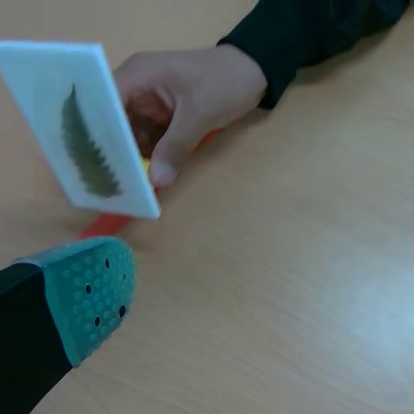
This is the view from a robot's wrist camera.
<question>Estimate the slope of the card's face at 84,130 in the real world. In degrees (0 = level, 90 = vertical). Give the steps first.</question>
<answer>Normal (right, down, forward): (-0.35, 0.60, -0.72)
Up: (-0.13, -0.51, -0.85)
Result: 70 deg</answer>
